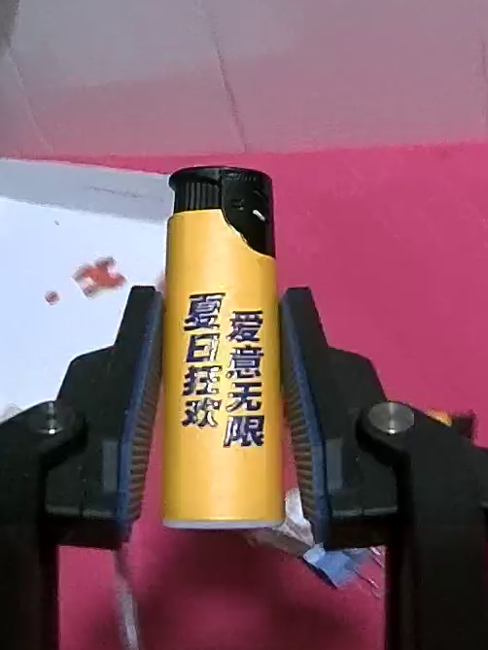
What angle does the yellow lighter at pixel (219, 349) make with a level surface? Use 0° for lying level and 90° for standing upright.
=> 23°
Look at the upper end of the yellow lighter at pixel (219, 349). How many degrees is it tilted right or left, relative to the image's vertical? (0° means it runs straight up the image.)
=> right by 1°
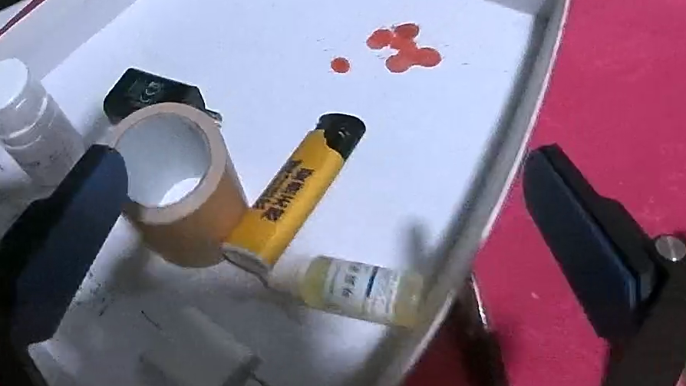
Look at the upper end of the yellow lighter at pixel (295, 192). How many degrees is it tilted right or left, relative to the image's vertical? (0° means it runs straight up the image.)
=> right by 36°
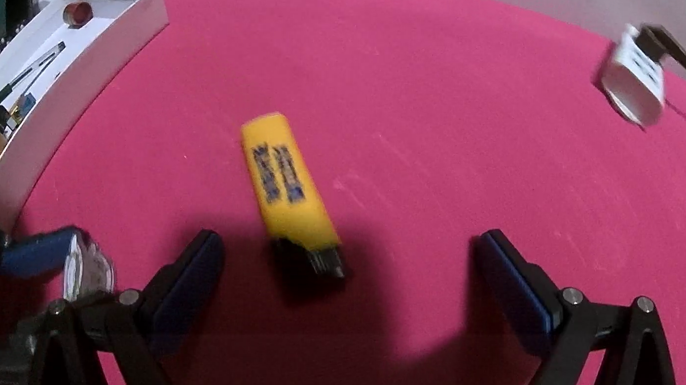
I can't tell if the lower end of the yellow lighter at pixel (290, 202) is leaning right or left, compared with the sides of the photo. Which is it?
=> right
